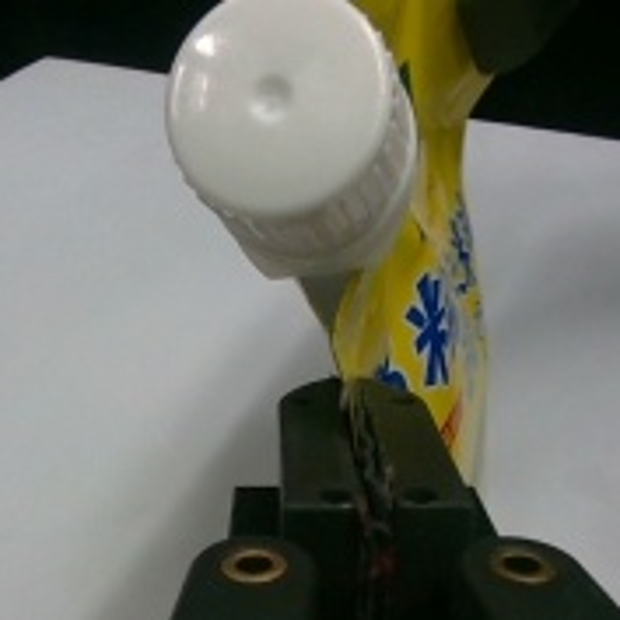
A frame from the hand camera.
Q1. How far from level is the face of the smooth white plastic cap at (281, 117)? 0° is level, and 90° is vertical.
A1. 47 deg

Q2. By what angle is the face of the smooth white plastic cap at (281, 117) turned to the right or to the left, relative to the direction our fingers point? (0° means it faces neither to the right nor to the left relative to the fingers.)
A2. 1 deg to the left

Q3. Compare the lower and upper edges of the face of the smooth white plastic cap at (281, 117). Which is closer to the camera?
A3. The lower edge

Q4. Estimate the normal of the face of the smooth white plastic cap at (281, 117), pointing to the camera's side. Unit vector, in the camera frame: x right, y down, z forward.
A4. [0.02, -0.10, -0.99]

